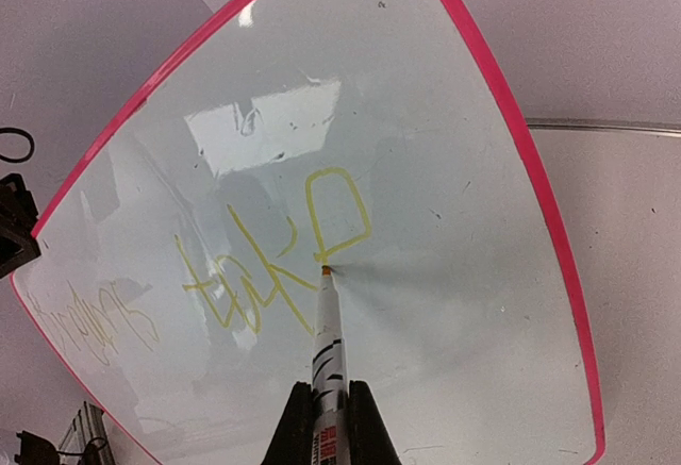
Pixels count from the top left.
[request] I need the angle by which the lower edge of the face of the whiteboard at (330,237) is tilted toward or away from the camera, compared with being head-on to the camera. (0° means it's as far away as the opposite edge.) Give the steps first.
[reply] Normal (right, down, forward): [-0.27, 0.42, -0.87]
Result: 27° away from the camera
